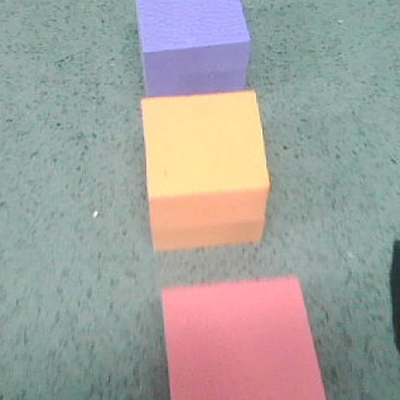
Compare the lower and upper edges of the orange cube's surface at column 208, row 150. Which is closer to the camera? lower
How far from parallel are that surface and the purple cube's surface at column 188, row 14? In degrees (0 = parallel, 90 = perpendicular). 1 deg
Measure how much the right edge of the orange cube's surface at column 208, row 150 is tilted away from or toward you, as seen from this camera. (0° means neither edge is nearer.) away by 1 deg
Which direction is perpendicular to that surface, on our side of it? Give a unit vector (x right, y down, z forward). (0.01, -0.47, -0.88)
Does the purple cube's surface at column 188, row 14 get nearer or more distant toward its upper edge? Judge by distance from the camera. more distant
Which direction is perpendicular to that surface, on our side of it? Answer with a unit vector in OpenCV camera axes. (0.02, -0.47, -0.88)
